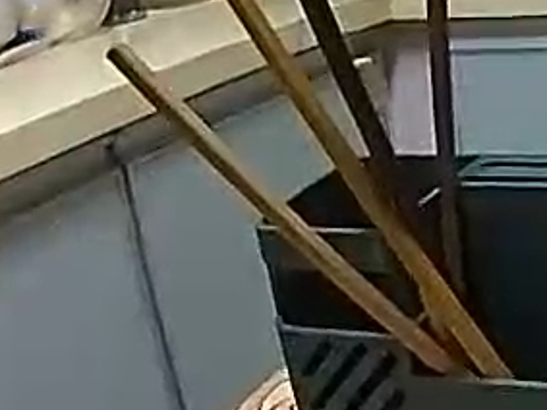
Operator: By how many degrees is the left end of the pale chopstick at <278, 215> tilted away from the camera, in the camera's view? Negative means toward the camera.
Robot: -8
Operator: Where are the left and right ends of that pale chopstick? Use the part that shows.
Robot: <112, 45> and <453, 378>
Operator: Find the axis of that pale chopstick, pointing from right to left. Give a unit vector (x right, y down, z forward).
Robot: (-0.72, -0.68, -0.12)
